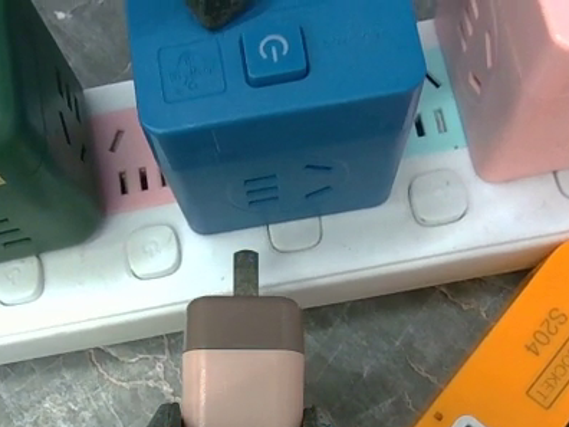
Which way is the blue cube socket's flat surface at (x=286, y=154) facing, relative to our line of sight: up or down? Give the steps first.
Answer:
Normal (right, down, forward): x=0.16, y=0.90, z=-0.41
Result: down
